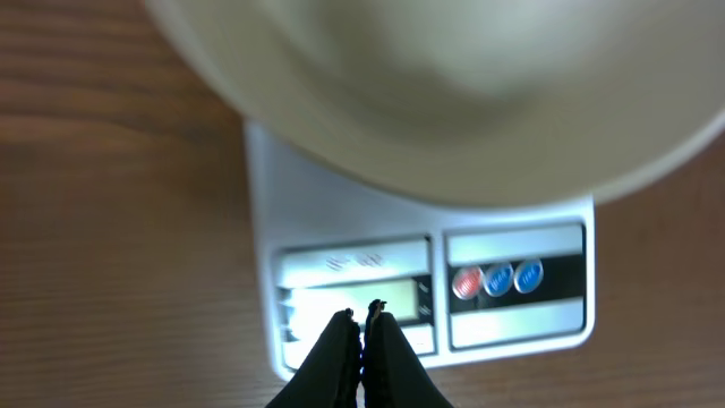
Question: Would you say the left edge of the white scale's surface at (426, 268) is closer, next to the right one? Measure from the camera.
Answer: yep

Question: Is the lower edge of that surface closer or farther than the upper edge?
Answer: farther

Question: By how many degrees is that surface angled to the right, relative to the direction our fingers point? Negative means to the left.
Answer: 7

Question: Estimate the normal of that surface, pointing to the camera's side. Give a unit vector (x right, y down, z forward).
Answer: x=0.11, y=0.08, z=-0.99

